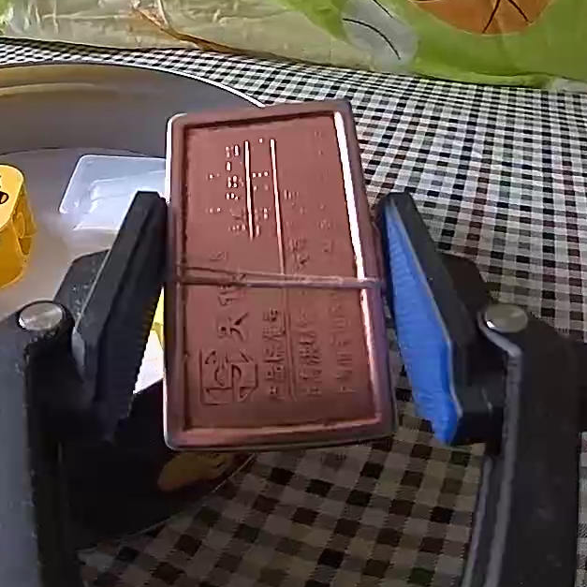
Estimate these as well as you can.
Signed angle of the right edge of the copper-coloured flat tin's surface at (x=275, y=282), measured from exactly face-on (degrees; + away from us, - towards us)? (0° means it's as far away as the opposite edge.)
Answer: -4
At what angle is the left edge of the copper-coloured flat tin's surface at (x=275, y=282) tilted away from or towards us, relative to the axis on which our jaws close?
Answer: 5° away.
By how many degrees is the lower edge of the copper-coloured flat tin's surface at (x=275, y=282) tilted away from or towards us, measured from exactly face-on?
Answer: 17° towards.
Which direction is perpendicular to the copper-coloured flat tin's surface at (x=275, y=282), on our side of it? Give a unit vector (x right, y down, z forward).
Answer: (-0.05, -0.27, -0.96)
